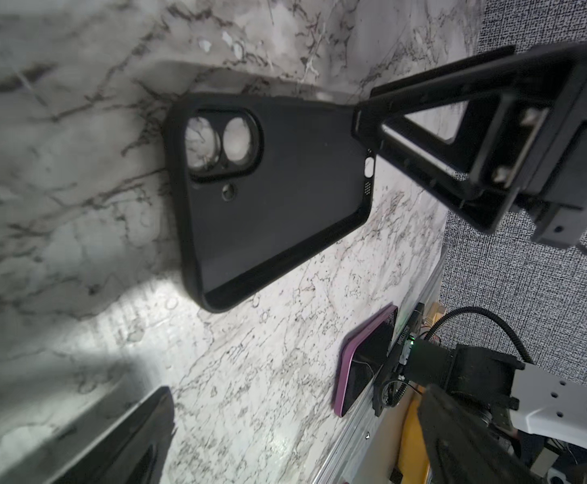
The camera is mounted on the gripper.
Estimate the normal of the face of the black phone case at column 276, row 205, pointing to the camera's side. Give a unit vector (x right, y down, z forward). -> x=0.76, y=0.24, z=-0.60
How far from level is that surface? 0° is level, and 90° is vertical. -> 2 degrees
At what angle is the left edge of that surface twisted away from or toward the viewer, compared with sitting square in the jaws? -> toward the viewer by 49 degrees
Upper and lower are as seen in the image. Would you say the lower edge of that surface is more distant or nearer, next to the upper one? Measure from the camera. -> more distant
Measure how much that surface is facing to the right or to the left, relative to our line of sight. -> to the right by 47 degrees
